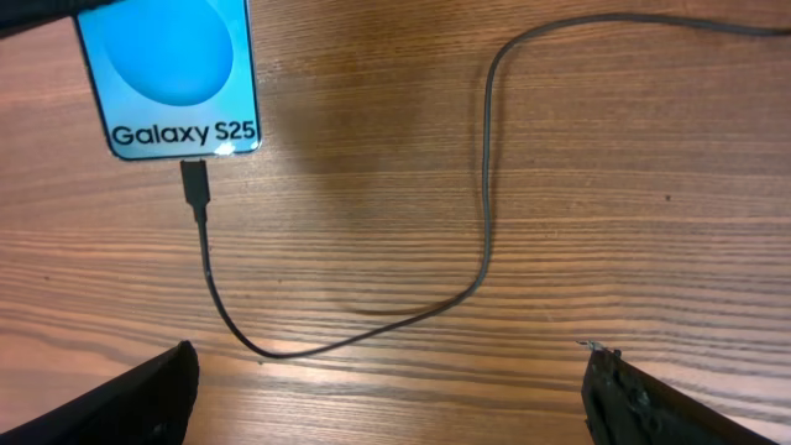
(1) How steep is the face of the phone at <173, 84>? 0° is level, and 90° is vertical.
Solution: 32 degrees
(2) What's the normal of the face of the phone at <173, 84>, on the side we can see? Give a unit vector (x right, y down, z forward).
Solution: [0.25, 0.39, -0.89]
